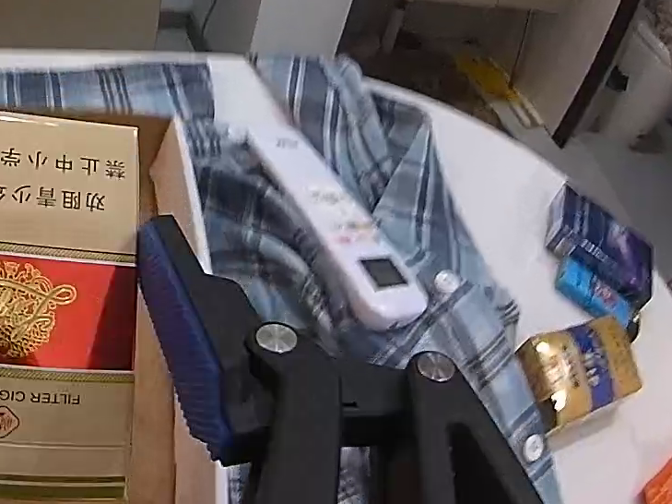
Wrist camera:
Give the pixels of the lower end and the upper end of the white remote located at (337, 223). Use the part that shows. (404, 328) and (265, 121)
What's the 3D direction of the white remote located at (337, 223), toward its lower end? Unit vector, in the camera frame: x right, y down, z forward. [0.47, 0.69, -0.54]
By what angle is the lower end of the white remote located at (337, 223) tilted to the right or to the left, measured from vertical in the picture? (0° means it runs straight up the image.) To the right by 34 degrees.
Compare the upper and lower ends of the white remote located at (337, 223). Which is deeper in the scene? The upper end.
